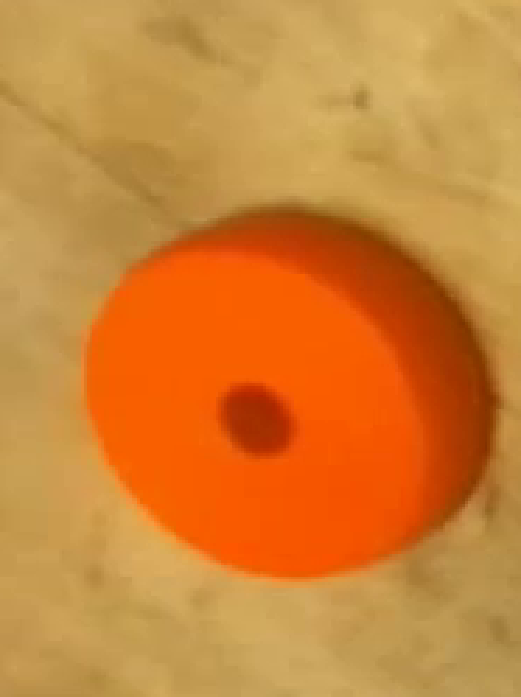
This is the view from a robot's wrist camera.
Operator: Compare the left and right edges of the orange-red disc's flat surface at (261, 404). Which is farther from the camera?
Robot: Left.
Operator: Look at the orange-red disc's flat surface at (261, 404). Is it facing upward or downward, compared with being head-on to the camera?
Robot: Down.
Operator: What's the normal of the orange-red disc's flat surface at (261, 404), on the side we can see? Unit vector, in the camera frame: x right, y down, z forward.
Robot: (-0.57, 0.37, -0.74)
